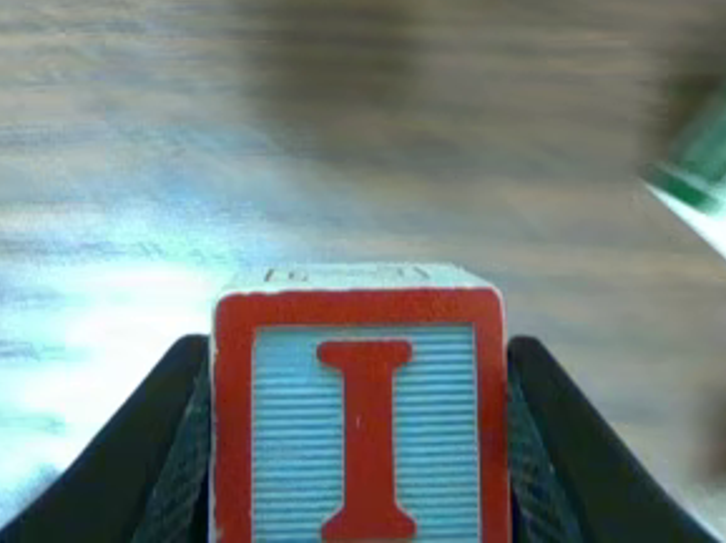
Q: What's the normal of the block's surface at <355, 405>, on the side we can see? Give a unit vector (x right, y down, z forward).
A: (0.15, 0.05, -0.99)
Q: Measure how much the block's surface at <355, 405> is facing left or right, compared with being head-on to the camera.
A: right by 8°
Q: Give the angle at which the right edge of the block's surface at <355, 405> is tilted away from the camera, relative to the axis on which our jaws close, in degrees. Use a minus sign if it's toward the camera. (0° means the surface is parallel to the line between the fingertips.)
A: 8
